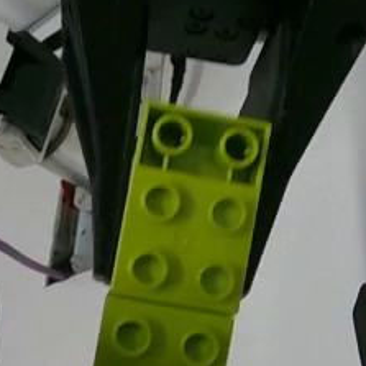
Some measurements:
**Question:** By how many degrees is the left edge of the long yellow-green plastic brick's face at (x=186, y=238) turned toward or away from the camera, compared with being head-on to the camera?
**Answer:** 7 degrees toward the camera

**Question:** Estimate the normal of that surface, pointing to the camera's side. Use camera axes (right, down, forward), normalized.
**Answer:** [0.12, -0.03, -0.99]

